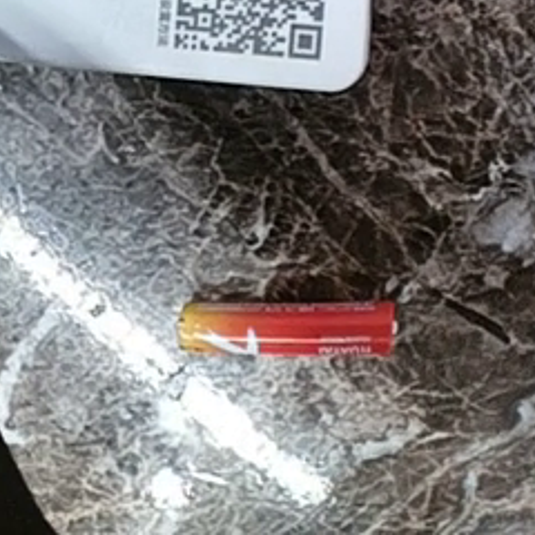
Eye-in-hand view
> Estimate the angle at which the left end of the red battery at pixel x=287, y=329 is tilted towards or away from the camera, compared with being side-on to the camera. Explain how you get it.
Ends: left x=176, y=326; right x=398, y=328
Axis, right to left (right, down, forward): [-1.00, -0.03, 0.07]
Result: away from the camera by 2°
